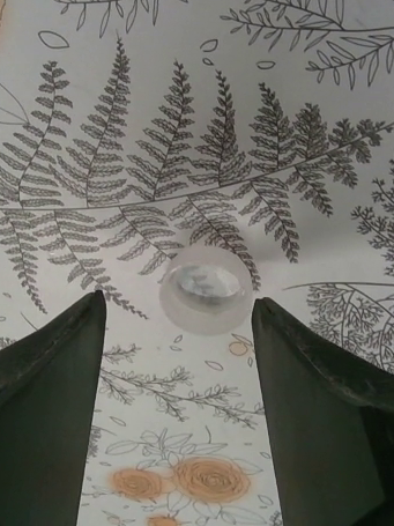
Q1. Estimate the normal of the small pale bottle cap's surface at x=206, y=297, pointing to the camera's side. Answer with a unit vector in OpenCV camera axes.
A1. [-0.13, 0.53, -0.84]

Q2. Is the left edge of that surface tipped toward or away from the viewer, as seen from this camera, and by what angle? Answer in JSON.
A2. {"direction": "away", "degrees": 8}

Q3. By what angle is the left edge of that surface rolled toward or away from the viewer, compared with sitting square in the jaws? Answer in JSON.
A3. {"direction": "away", "degrees": 9}

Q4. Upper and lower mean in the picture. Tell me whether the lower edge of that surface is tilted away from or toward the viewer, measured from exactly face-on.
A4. Away.

